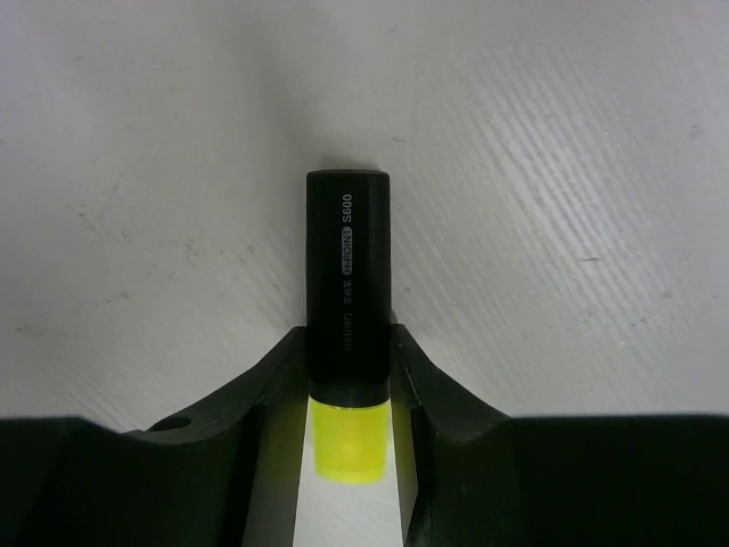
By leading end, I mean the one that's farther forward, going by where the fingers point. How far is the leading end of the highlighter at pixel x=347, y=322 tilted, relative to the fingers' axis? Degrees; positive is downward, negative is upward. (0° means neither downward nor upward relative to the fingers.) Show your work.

Ends: upper x=341, y=170; lower x=354, y=483
Axis, lower to upper (right, down, forward): (-0.03, -0.98, -0.20)
Fingers: (0.00, -0.76, 0.65)
Result: -52

